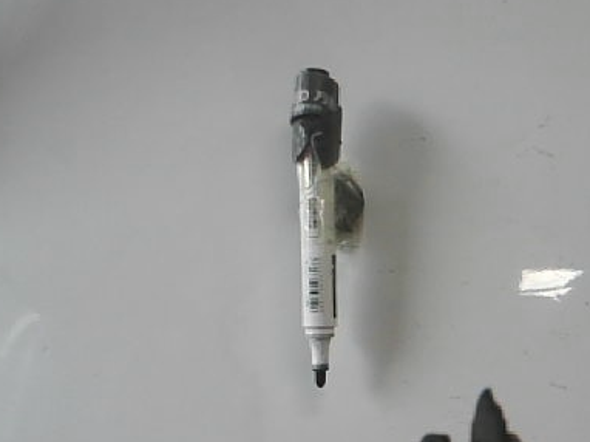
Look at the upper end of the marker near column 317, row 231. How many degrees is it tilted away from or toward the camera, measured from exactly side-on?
away by 5 degrees
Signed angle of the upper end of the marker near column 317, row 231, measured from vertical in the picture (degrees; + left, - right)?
1
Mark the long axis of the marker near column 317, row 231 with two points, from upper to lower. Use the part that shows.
column 315, row 68 and column 319, row 387
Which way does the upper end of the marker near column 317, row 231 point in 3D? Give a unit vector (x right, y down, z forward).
[0.00, -1.00, 0.09]
